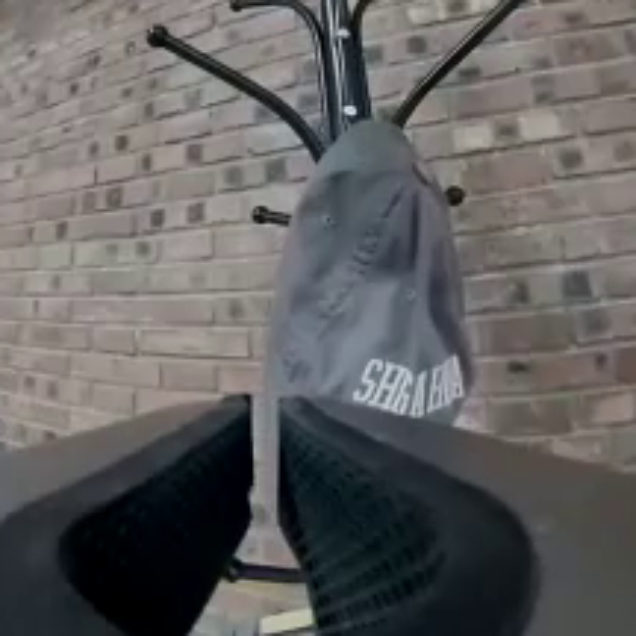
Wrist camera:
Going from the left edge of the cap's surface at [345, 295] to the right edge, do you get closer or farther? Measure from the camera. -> closer
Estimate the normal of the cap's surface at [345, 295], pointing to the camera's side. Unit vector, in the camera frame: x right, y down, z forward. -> x=-0.30, y=0.01, z=-0.95
